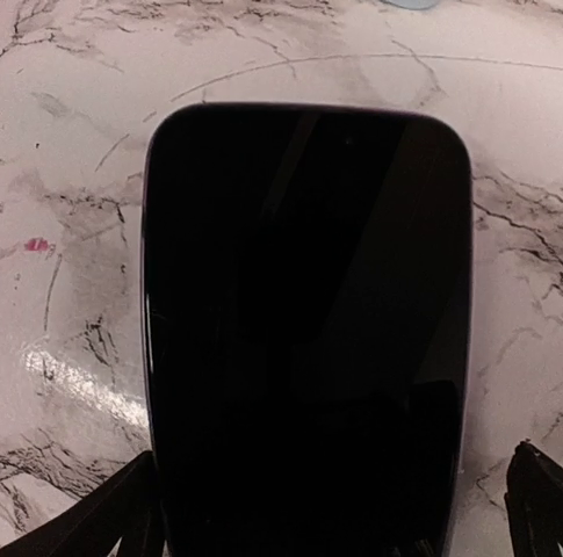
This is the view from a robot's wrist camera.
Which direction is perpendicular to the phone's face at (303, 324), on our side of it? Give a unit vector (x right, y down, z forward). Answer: [0.01, 0.02, -1.00]
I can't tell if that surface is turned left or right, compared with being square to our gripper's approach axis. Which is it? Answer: right
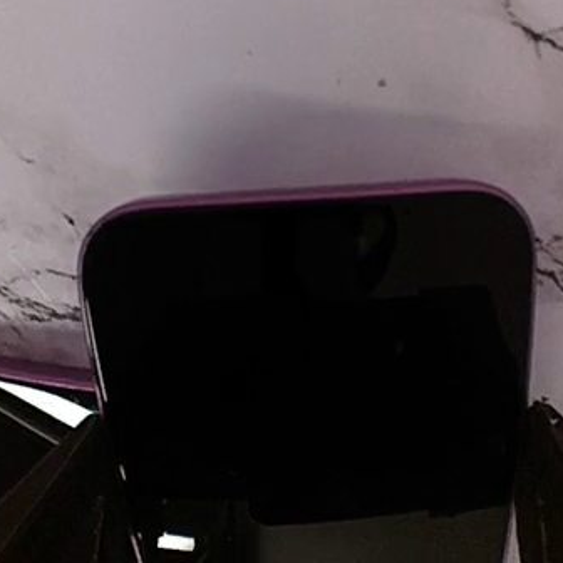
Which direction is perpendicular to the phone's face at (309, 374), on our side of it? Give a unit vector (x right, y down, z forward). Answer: [-0.03, 0.25, -0.97]
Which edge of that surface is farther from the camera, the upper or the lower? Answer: the lower edge
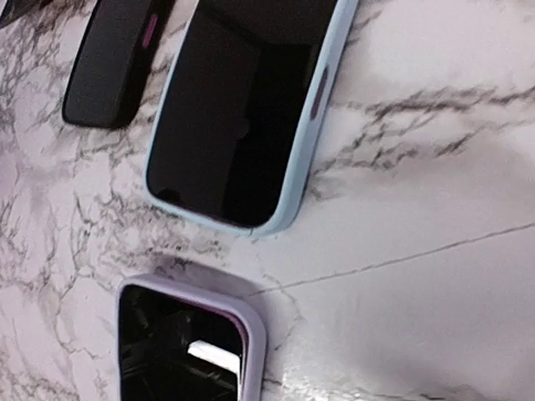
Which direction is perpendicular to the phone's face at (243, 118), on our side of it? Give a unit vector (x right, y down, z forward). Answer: [-0.54, -0.08, -0.84]
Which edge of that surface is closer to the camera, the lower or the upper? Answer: the lower edge
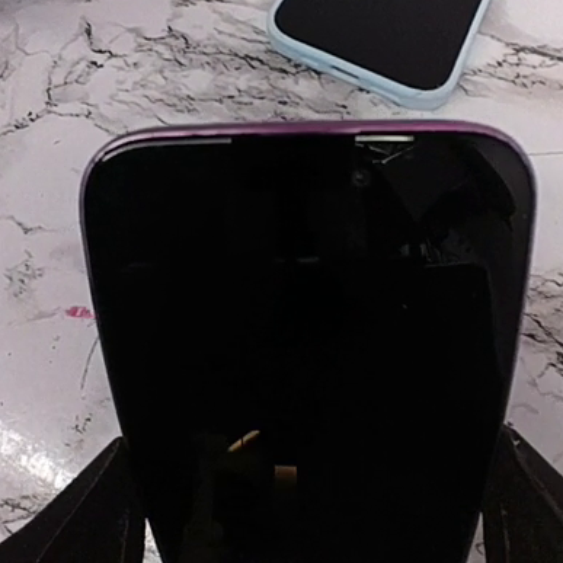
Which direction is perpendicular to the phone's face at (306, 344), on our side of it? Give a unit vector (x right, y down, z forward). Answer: [-0.03, 0.37, -0.93]
